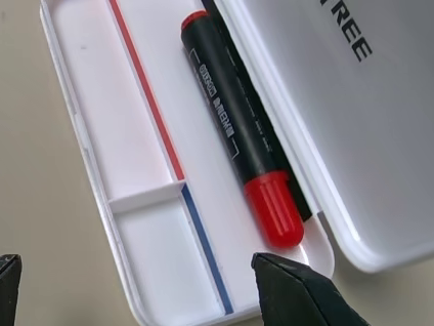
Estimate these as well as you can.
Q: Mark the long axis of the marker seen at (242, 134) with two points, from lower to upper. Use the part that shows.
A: (292, 247) and (188, 16)
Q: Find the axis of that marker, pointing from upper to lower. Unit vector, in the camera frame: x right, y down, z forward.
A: x=0.37, y=0.85, z=-0.37
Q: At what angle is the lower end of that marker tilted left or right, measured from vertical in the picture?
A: right by 24°
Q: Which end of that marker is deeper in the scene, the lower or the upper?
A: the upper end
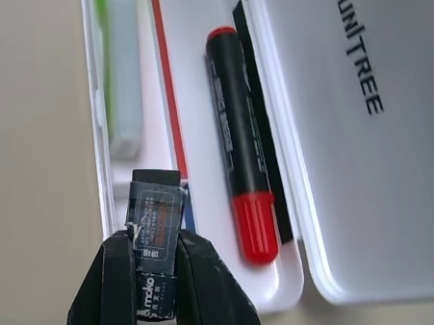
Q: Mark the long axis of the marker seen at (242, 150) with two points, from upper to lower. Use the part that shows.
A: (219, 27) and (263, 264)
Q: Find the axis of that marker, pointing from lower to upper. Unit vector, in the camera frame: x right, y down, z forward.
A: x=-0.16, y=-0.92, z=0.36
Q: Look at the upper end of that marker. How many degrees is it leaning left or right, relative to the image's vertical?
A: left by 11°
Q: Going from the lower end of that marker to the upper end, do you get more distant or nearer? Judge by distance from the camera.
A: more distant
